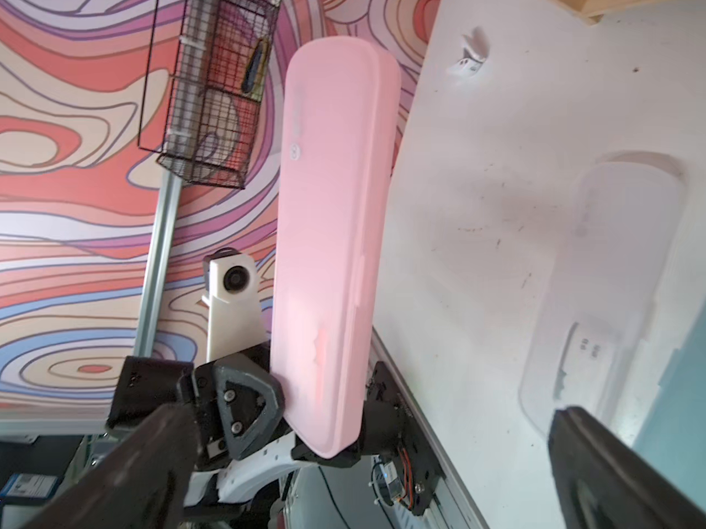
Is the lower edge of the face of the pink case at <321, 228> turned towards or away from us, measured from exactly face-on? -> away from us
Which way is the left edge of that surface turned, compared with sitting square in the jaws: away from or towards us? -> away from us
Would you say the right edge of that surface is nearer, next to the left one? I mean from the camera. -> yes
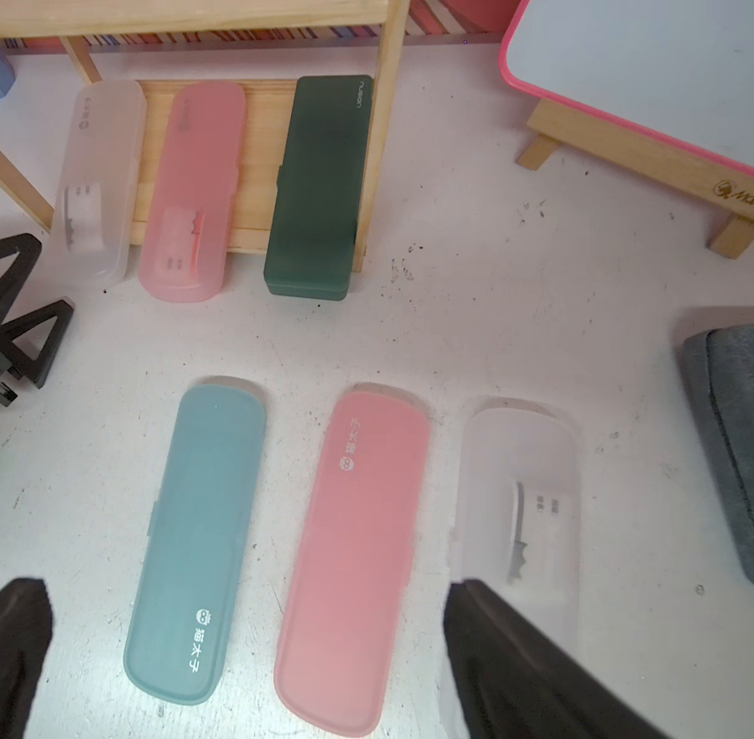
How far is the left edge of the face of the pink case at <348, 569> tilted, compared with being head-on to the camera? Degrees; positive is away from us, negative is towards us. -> -2
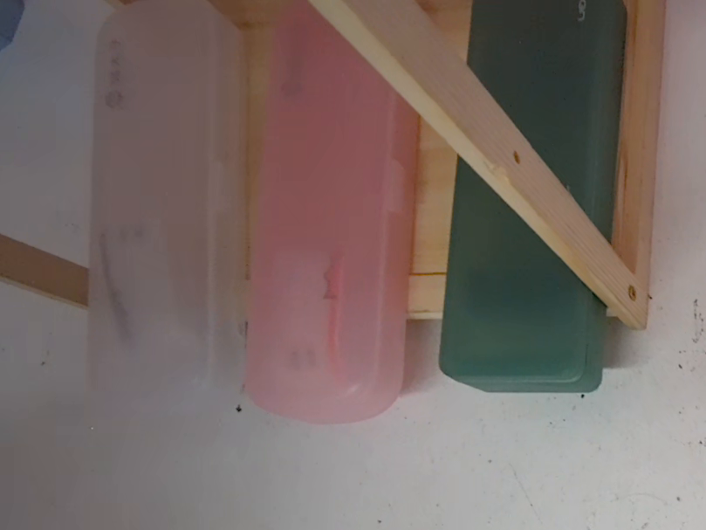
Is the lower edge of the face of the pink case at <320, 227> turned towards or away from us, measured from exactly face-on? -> towards us
